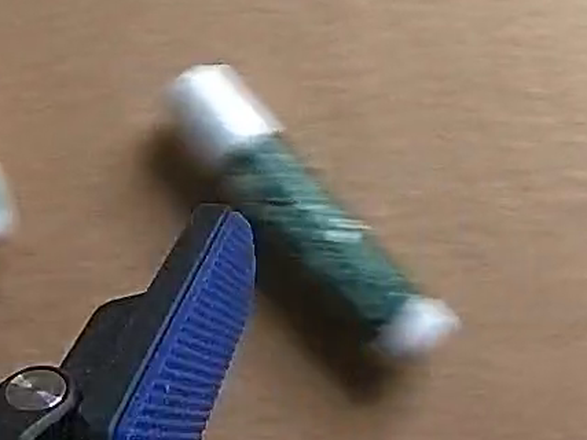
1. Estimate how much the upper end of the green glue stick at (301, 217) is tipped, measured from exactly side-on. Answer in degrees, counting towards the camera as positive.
-4
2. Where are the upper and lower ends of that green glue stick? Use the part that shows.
(175, 79) and (433, 349)
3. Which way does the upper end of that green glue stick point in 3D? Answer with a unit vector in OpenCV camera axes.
(-0.69, -0.72, 0.07)
